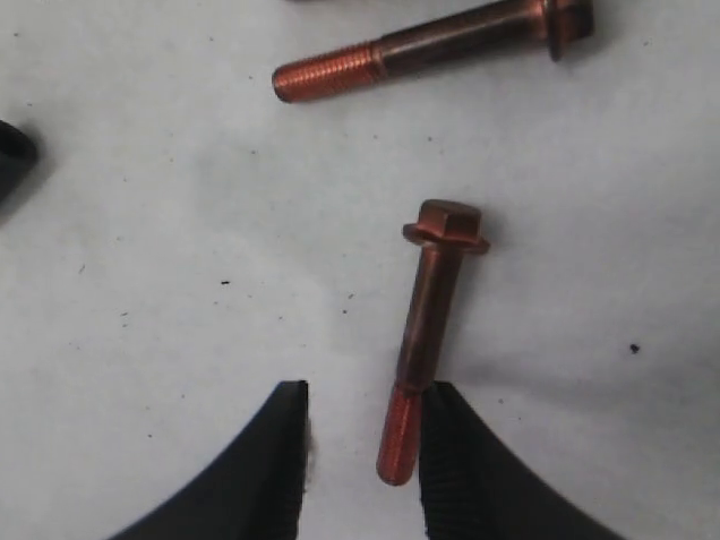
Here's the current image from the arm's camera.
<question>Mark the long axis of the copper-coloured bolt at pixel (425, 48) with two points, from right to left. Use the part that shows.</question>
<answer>(592, 8) and (273, 84)</answer>
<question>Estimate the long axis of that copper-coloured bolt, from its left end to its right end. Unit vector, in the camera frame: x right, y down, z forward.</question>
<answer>[0.92, -0.08, -0.39]</answer>
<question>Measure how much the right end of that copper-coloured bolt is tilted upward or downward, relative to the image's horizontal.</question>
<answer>Up by 13 degrees.</answer>
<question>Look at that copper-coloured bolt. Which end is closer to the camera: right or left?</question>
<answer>Right.</answer>
